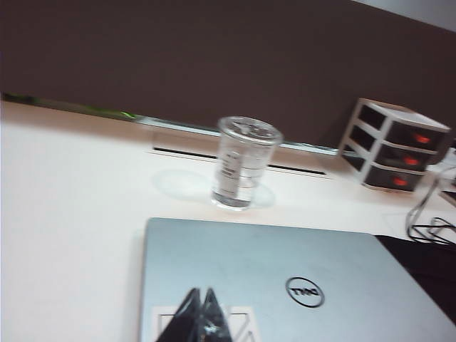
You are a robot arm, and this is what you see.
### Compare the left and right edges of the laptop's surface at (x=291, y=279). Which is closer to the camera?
The left edge.

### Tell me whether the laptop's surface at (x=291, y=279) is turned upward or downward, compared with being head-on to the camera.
Upward.

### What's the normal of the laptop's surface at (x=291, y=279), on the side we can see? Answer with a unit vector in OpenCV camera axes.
[0.24, -0.88, -0.42]

